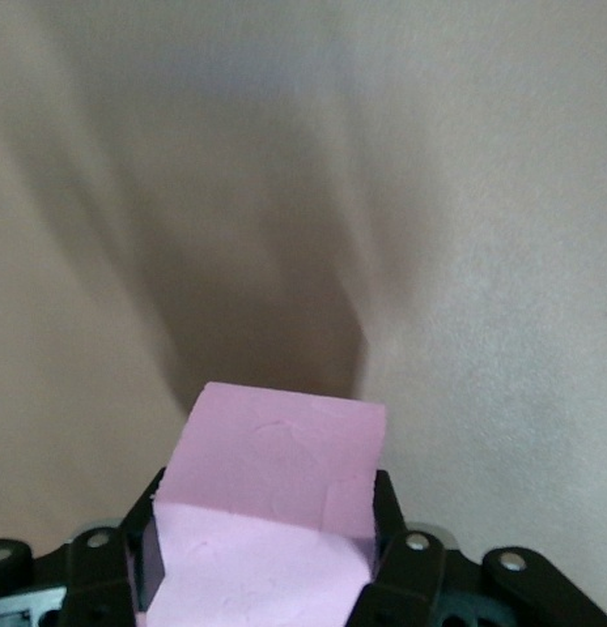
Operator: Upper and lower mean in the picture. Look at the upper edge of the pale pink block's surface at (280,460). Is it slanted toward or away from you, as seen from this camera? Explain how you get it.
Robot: Normal (right, down, forward): x=0.07, y=-0.83, z=-0.55
Result: Away from me.
